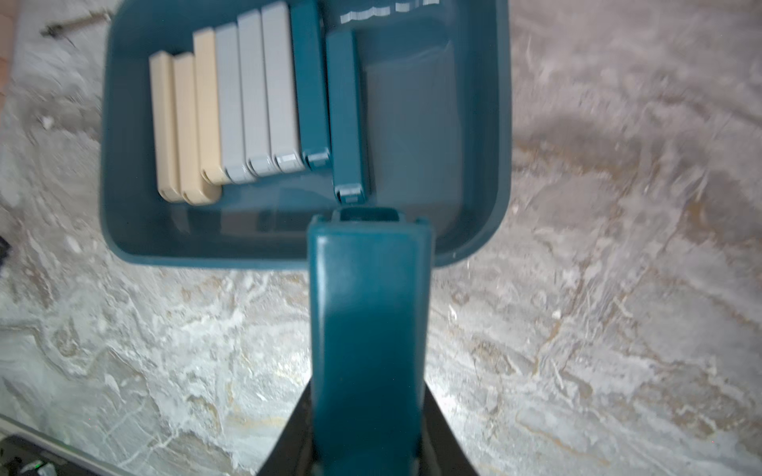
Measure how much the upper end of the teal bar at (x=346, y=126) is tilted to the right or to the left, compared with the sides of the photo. 3 degrees to the left
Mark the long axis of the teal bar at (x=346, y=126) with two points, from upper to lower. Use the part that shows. (x=341, y=30) and (x=350, y=204)
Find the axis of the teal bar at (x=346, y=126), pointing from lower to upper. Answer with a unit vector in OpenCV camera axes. [-0.06, -1.00, 0.03]
